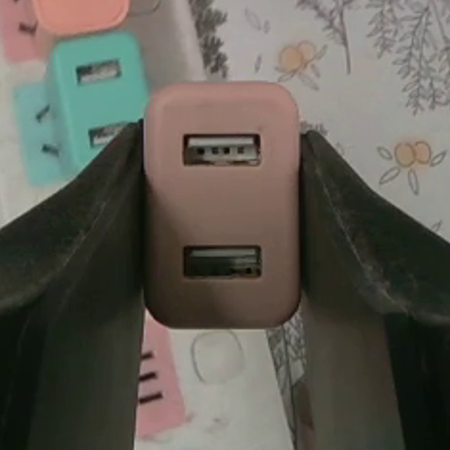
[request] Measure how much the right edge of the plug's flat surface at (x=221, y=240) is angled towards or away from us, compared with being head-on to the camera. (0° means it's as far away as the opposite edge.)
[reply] 1 degree away
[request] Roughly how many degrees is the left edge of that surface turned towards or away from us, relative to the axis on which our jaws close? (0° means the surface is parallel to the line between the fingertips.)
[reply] 3 degrees towards
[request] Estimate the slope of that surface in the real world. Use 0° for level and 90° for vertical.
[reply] 20 degrees
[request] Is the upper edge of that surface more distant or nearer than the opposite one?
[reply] Nearer
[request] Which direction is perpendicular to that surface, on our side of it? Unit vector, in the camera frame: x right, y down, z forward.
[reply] [0.03, 0.28, -0.96]
